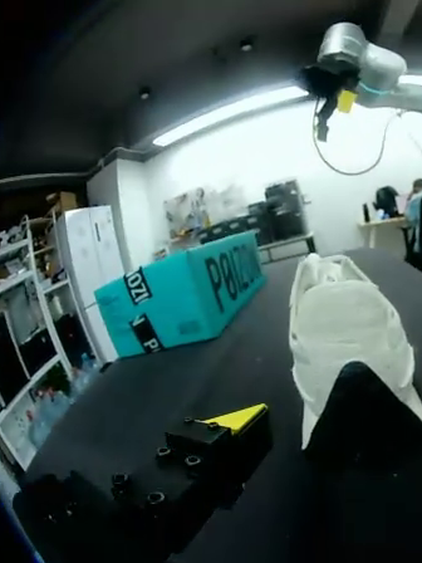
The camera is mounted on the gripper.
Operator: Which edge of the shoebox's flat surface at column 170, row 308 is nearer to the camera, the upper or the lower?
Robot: upper
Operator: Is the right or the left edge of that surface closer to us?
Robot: right
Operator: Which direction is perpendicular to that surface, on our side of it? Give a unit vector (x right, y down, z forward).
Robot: x=-0.39, y=0.27, z=-0.88
